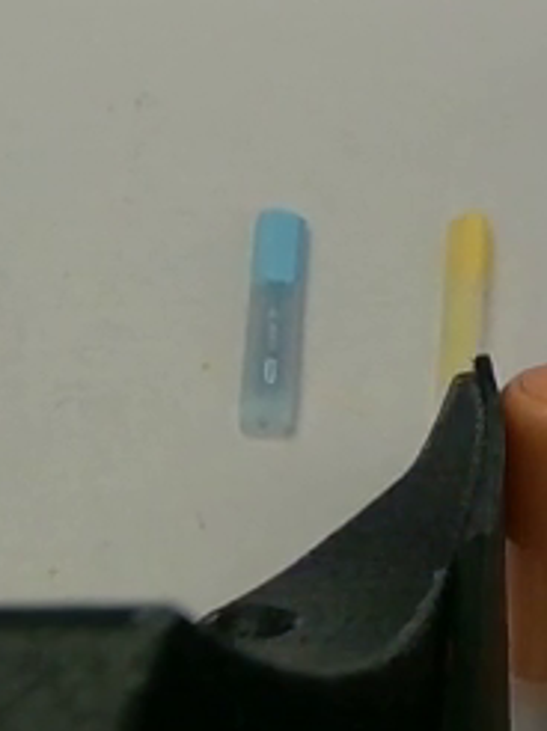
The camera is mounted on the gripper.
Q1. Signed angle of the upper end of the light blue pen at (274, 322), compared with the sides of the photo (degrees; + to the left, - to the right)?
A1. -4

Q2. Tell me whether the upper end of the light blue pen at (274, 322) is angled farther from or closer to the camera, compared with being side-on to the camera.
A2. farther from the camera

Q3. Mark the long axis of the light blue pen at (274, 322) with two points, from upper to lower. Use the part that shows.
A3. (283, 209) and (266, 435)

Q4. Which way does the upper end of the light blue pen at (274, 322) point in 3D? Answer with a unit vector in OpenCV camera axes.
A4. (0.06, -0.91, 0.40)

